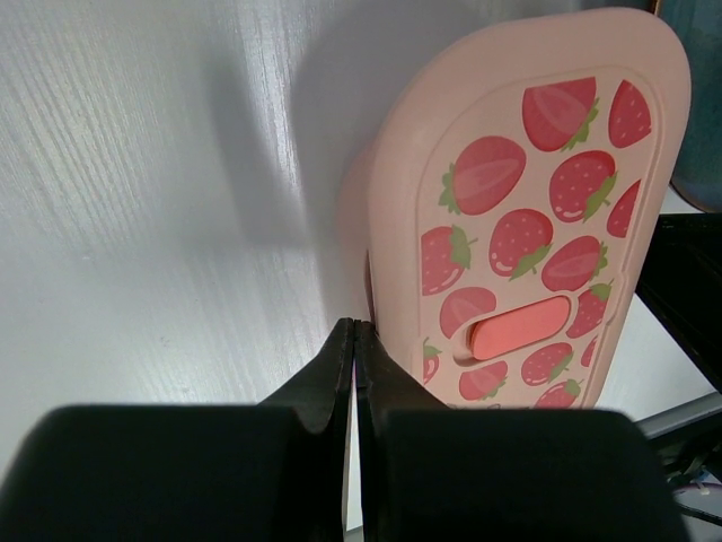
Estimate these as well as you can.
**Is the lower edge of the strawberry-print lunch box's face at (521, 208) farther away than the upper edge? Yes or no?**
Yes

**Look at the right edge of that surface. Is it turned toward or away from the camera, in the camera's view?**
Away from the camera

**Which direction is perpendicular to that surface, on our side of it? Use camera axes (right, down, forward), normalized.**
(0.32, 0.48, -0.82)

